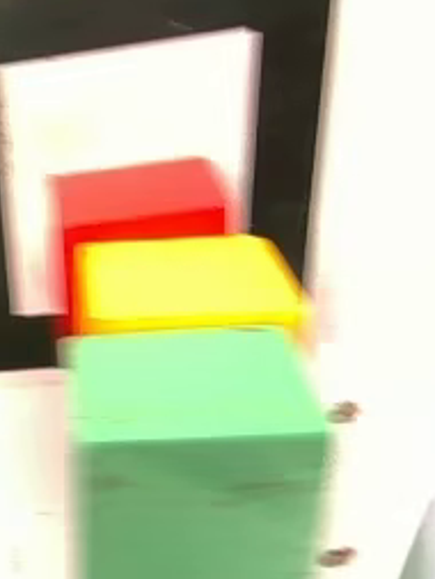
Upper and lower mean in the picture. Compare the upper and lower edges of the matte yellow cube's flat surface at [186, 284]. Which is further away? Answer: the upper edge
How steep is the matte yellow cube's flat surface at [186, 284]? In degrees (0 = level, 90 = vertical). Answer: 87°
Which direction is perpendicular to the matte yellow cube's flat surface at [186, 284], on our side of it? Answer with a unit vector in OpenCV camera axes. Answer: [0.01, -0.90, -0.44]
